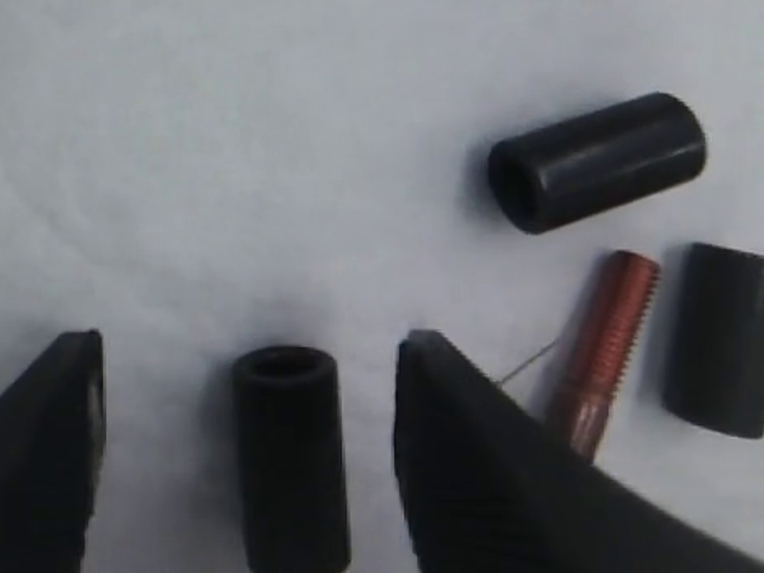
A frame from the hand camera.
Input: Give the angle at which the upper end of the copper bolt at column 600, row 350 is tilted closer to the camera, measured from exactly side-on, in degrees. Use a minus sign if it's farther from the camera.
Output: -7
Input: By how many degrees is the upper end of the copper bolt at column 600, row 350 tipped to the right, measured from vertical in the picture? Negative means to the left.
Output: 20
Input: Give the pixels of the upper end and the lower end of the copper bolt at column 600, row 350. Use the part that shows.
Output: column 635, row 253 and column 565, row 448
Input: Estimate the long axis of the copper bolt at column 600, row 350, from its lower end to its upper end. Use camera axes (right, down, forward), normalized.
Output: (0.39, -0.91, 0.09)
